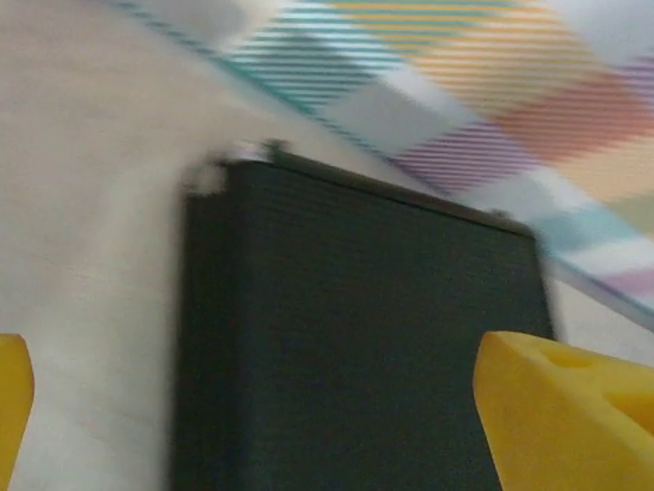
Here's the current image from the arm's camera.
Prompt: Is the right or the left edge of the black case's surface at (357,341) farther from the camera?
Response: The right edge.

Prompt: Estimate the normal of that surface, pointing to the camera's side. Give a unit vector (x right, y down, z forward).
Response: [0.67, -0.19, -0.71]

